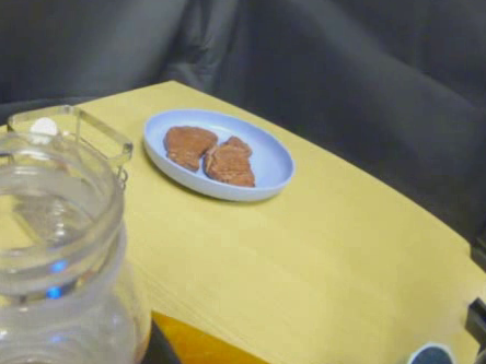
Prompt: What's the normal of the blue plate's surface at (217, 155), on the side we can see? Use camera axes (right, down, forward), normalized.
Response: [0.35, -0.78, -0.52]

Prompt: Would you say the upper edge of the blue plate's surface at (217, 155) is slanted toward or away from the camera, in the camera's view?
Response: away from the camera

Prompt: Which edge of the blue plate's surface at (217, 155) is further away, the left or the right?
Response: the right edge

